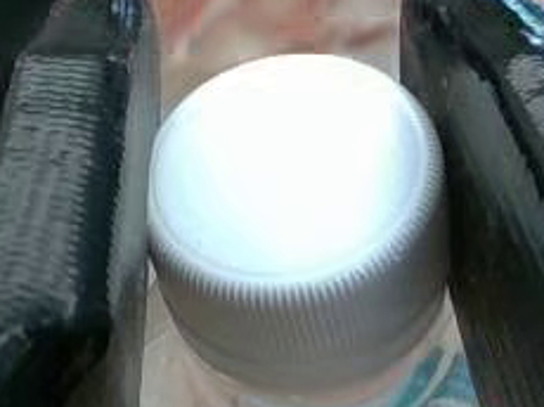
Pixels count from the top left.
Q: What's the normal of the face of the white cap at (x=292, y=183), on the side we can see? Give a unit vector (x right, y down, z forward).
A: (-0.12, -0.60, -0.79)
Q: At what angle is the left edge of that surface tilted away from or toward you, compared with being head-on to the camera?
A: Away from me by 8 degrees
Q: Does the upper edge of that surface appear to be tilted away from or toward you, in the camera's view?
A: Away from me
